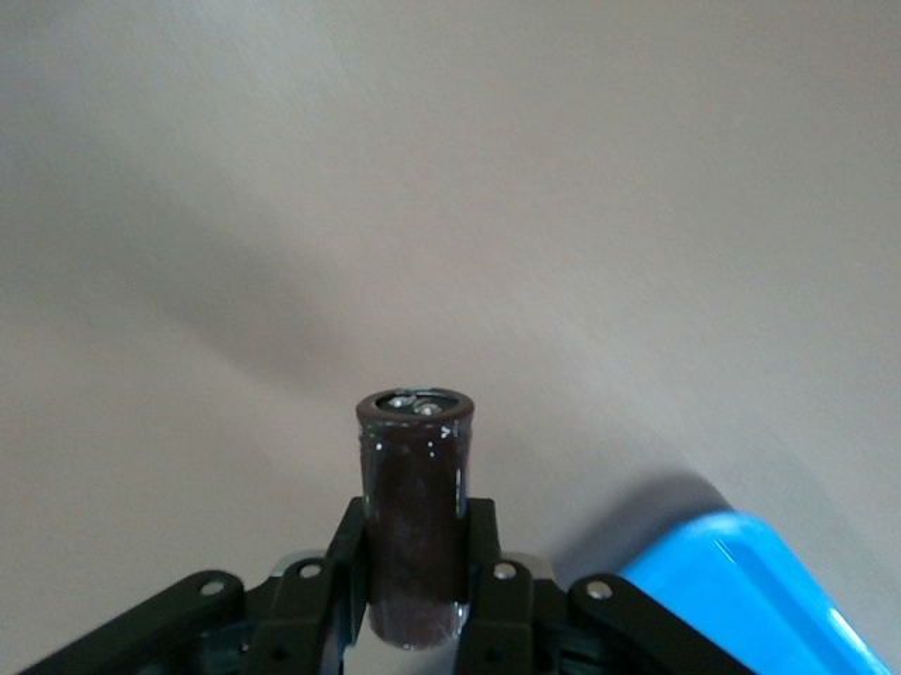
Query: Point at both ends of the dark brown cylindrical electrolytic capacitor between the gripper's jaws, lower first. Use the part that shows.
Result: (418,648) and (416,388)
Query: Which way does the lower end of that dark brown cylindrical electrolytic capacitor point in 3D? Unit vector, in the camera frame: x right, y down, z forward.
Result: [0.00, 0.99, 0.16]
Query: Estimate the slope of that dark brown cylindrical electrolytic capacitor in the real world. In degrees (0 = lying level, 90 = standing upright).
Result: 3°
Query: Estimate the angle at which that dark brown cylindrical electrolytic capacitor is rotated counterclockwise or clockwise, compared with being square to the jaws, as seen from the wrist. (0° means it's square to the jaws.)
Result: clockwise by 1°
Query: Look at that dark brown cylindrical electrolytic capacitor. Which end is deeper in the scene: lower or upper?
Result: lower
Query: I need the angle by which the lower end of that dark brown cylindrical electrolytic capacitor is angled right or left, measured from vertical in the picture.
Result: 0°
